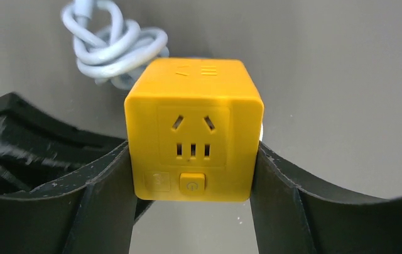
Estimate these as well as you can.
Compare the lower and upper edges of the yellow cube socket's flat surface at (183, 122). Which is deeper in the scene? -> lower
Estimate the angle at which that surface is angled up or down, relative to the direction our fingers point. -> up by 29 deg
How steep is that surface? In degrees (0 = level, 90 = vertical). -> 14 deg
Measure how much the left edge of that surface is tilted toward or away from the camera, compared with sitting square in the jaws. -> toward by 1 deg
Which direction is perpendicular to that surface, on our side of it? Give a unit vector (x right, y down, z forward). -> x=0.03, y=0.43, z=-0.90
